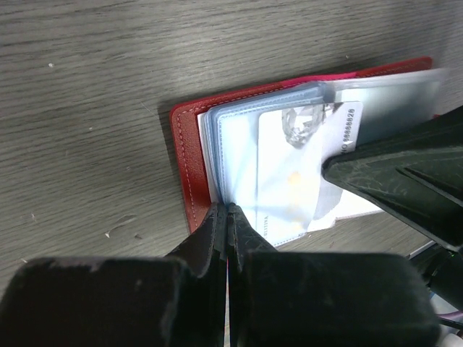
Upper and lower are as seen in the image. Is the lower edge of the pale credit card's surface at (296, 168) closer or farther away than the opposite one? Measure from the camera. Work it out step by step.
Normal (right, down, forward): x=0.31, y=0.47, z=-0.83
Result: farther away

